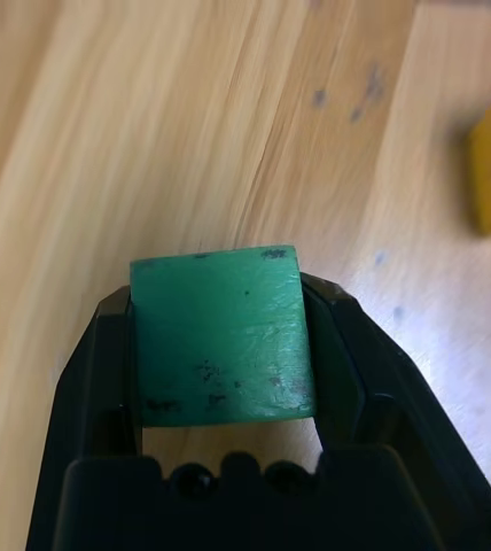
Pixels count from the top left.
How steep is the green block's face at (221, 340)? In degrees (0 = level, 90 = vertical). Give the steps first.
Normal (right, down, forward): x=0.06, y=-0.19, z=-0.98
Up: x=0.00, y=-0.20, z=-0.98
Result: 4°.
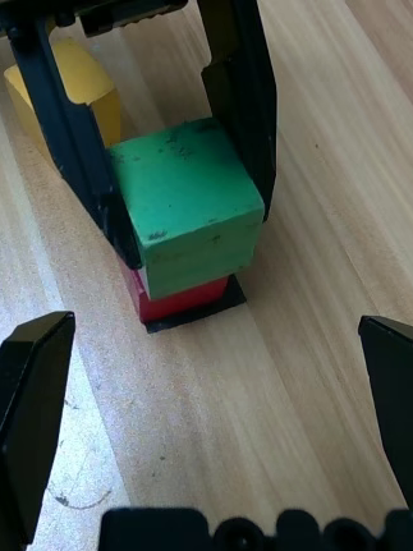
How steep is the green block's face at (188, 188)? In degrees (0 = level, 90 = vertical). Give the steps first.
Normal (right, down, forward): x=0.06, y=-0.47, z=-0.88
Up: x=0.11, y=-0.41, z=-0.91
Result: 5°.
